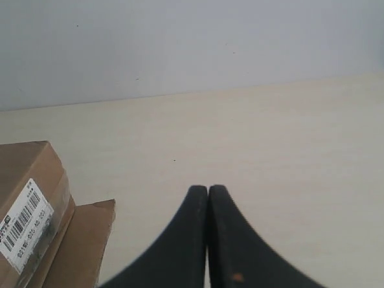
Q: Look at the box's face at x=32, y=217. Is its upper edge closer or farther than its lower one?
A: Farther
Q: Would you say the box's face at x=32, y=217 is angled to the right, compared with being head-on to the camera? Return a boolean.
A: True
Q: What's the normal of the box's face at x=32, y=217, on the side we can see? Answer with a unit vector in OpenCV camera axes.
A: (0.97, -0.20, -0.11)
